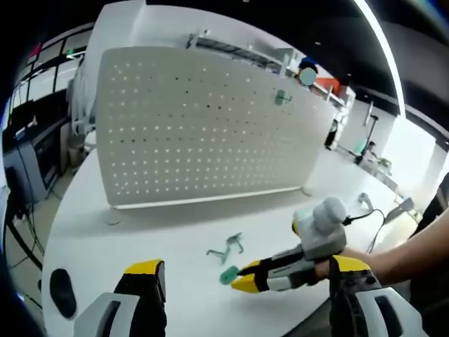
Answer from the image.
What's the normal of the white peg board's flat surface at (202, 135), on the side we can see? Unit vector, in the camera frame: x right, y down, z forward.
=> [0.38, 0.48, -0.79]
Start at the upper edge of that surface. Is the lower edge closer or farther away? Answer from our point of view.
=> farther away
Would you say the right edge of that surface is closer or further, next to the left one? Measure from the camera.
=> further
